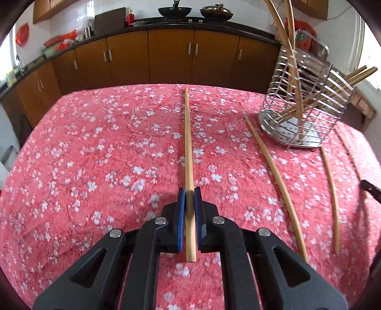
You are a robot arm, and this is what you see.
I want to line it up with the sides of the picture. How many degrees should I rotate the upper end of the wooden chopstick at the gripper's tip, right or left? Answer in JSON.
{"turn": "right", "degrees": 2}
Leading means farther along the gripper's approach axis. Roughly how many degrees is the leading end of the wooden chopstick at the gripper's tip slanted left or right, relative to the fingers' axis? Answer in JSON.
{"direction": "left", "degrees": 2}
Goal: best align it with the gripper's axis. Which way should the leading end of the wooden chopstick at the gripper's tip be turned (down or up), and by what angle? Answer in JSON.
{"turn": "down", "degrees": 36}
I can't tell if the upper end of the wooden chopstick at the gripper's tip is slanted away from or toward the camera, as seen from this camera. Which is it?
Away.
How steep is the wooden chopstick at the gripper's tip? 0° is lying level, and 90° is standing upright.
0°.
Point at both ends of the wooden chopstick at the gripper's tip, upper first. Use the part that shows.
[186, 86] and [191, 261]
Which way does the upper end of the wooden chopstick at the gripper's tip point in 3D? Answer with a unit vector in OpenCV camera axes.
(-0.03, -0.78, 0.62)
